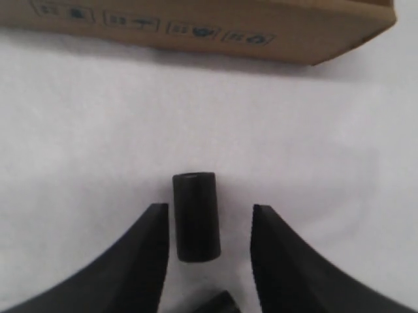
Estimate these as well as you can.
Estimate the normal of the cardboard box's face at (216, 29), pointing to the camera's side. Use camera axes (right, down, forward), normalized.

[-0.06, 1.00, -0.04]

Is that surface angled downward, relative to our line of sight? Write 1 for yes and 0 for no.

1

